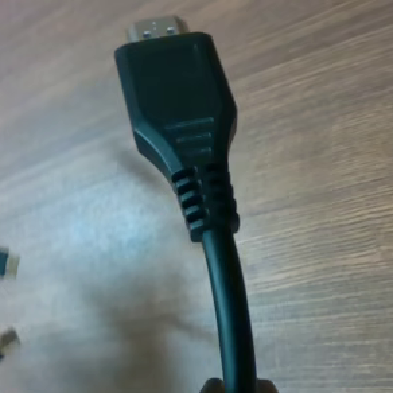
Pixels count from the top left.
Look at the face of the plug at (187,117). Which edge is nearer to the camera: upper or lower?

the lower edge

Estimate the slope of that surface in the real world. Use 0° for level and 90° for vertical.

30°

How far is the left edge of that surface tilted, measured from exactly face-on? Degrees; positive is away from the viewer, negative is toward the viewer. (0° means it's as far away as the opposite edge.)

5

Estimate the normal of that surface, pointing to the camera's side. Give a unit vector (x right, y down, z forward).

(-0.06, -0.42, -0.91)

